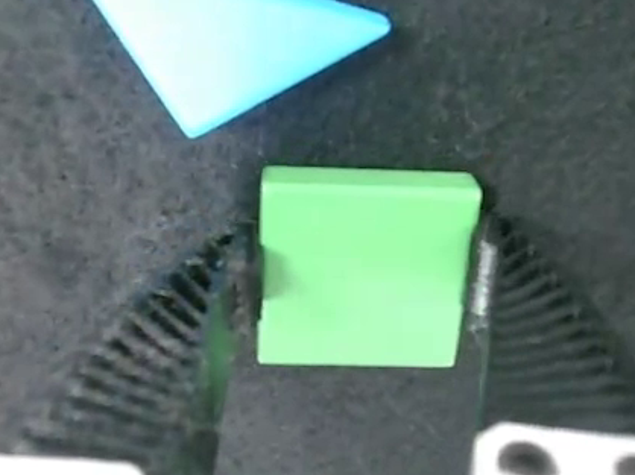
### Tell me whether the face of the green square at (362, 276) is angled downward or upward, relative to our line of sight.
Downward.

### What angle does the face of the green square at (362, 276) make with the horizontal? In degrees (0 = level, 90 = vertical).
2 degrees.

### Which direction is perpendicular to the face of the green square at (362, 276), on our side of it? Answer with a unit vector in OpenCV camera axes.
[-0.02, 0.53, -0.85]

